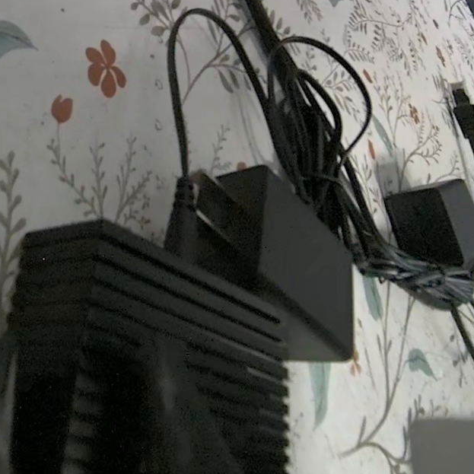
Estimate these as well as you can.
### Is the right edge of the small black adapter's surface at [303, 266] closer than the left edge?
No.

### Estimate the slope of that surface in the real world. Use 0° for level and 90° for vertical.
3 deg.

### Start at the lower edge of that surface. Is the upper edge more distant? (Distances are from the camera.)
Yes.

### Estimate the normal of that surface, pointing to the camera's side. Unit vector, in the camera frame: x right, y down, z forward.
(0.82, -0.11, -0.56)

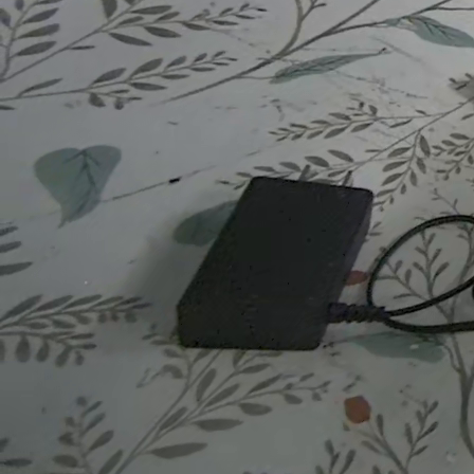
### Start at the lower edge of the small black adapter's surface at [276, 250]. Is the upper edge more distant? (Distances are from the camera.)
Yes.

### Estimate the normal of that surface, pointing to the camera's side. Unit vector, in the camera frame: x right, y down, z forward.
(-0.04, -0.59, -0.81)

